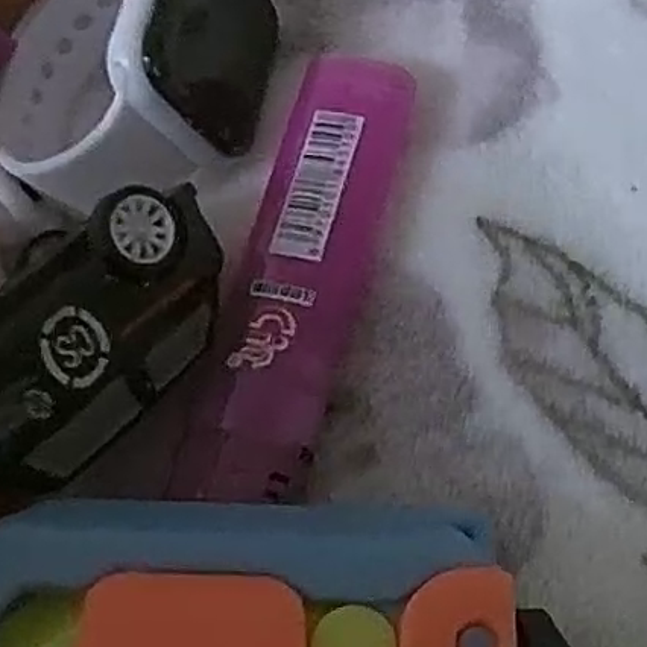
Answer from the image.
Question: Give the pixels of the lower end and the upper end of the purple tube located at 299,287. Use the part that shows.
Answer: 222,516 and 373,58

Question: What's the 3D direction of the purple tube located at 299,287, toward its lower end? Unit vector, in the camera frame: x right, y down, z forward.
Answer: [-0.29, 0.91, -0.31]

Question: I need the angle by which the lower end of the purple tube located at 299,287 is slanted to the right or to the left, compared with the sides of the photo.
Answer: 18° to the left

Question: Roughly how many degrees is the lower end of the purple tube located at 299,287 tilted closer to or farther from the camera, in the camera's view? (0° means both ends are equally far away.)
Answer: 21° closer to the camera

